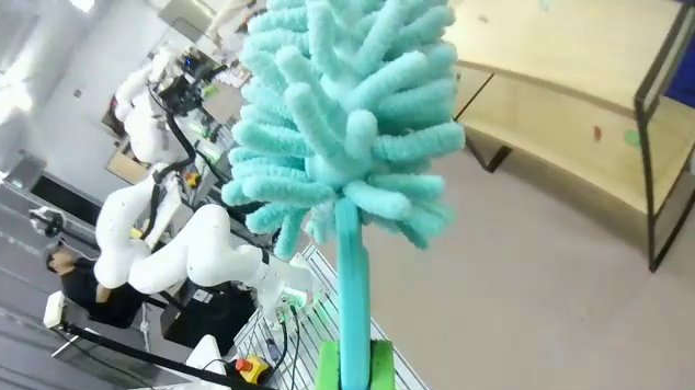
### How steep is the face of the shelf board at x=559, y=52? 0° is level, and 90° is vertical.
1°

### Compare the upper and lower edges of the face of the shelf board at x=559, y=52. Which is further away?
the upper edge

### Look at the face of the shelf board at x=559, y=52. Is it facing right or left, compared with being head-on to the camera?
left

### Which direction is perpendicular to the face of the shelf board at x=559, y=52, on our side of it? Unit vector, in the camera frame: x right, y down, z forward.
[-0.64, -0.51, -0.57]

